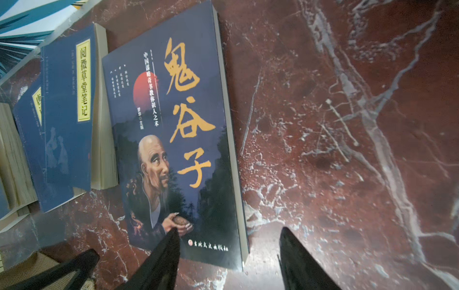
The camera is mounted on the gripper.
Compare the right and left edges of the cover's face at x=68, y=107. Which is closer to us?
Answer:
right
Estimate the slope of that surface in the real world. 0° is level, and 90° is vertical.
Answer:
4 degrees
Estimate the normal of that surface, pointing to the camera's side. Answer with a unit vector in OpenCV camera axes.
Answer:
[-0.36, 0.02, -0.93]
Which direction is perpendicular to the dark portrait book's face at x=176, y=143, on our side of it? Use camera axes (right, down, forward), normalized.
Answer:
[-0.40, 0.09, -0.91]
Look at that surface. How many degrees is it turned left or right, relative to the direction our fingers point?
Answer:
25 degrees left
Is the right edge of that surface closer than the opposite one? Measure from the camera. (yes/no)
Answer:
yes
